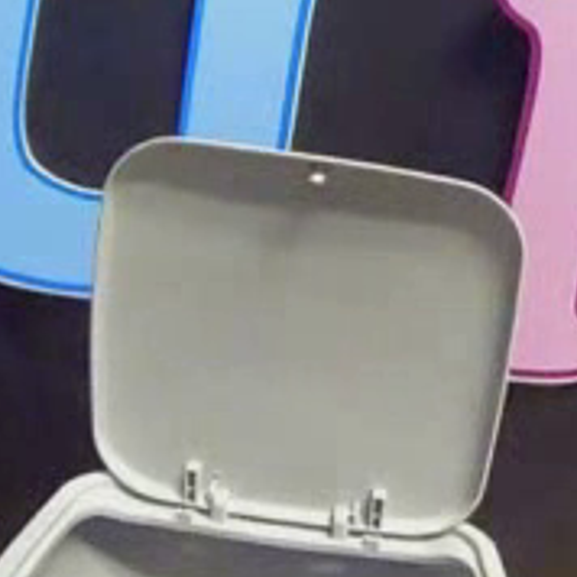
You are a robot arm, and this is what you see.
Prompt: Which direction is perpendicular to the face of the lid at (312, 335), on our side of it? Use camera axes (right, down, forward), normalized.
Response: x=-0.06, y=0.24, z=-0.97

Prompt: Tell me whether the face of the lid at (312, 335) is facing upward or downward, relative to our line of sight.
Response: down

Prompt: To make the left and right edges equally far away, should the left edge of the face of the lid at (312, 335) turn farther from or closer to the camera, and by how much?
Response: turn it closer to the camera by 2 degrees

